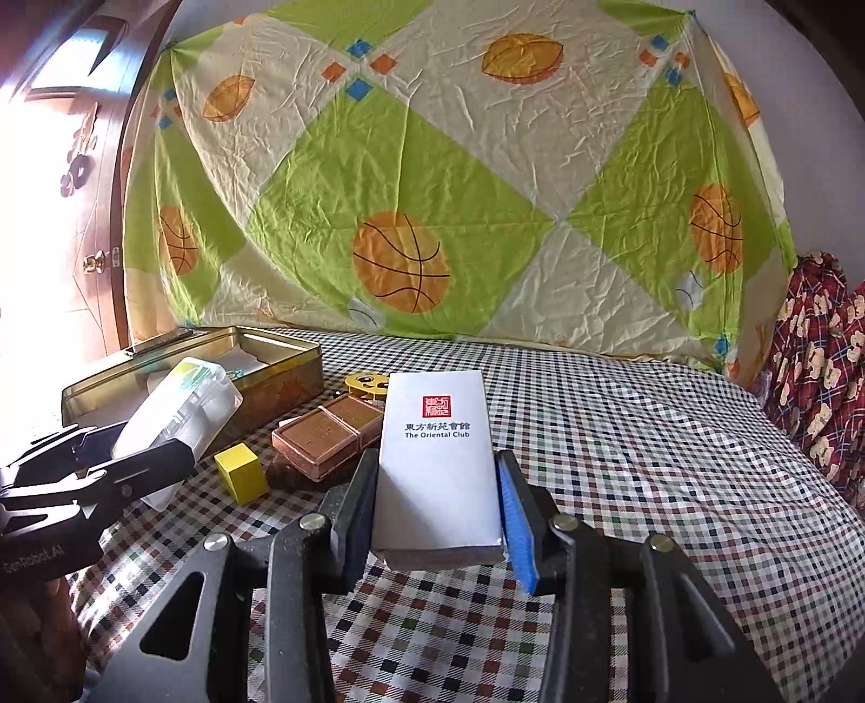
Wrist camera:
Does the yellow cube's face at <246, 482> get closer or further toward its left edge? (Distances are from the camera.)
Closer
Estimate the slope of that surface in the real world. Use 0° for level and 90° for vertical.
85 deg
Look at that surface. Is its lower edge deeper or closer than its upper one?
Deeper
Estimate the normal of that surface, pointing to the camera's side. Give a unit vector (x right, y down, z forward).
x=0.79, y=0.14, z=-0.60
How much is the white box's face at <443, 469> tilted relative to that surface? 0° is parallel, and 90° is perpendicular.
77 deg
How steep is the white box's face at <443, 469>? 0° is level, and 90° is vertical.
23 deg
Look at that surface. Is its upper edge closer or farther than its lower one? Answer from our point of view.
Farther
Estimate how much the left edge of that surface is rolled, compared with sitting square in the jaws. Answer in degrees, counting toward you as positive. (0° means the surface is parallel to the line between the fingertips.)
-4
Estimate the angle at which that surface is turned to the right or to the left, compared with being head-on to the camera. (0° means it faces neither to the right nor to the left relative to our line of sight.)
3 deg left
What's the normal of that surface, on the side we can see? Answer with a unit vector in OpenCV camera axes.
x=-0.07, y=-0.77, z=-0.64
